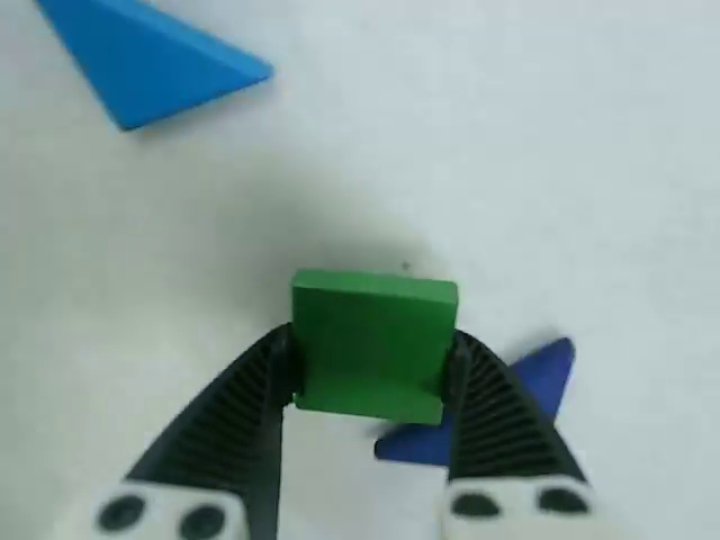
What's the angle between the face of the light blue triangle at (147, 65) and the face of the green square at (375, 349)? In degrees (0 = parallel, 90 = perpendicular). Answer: 5 degrees.
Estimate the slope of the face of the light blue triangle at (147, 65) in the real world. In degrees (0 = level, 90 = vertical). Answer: 4 degrees.
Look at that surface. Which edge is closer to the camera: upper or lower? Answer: The upper edge.
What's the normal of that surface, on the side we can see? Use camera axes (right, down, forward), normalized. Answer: (-0.05, 0.52, -0.85)
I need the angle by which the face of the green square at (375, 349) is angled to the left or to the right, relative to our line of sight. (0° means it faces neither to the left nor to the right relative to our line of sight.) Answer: 5 degrees to the left.
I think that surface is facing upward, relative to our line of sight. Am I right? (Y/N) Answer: N
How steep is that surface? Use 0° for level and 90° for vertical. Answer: 4 degrees.
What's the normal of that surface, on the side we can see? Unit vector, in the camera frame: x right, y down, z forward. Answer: (-0.09, 0.45, -0.89)
